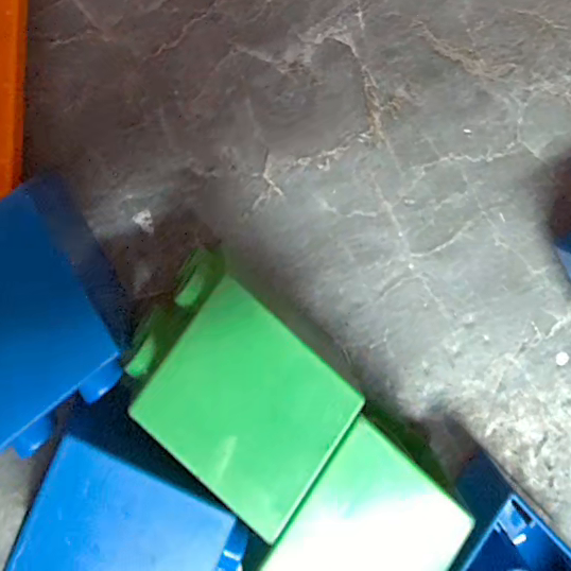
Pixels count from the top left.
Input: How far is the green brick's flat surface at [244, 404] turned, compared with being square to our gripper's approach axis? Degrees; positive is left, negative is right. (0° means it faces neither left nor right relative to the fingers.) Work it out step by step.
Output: Normal (right, down, forward): x=0.12, y=0.24, z=-0.96
Fingers: x=-0.02, y=-0.78, z=0.62
Result: -8
